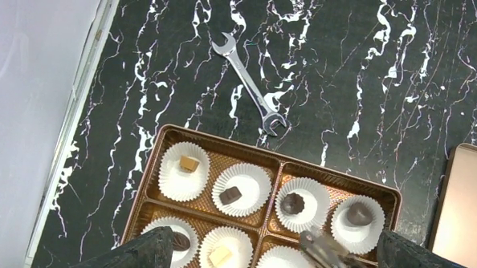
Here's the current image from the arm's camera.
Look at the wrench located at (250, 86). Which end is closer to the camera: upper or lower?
Lower

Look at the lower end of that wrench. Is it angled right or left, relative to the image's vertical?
Right

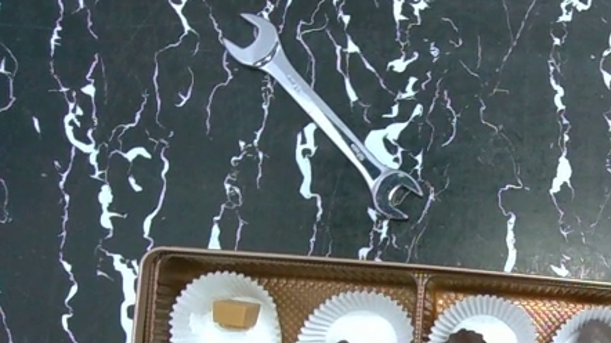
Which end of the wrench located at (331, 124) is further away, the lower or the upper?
Upper

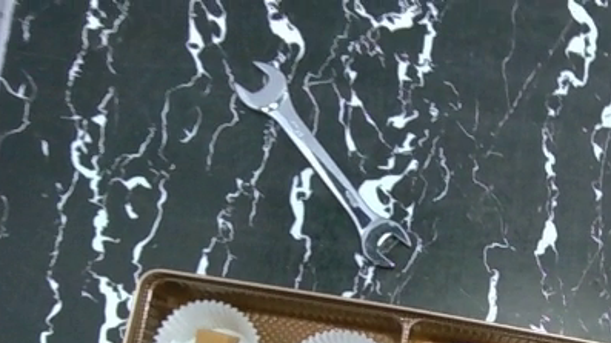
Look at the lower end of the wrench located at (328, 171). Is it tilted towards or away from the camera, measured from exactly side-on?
Towards

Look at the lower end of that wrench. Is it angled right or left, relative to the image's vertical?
Right

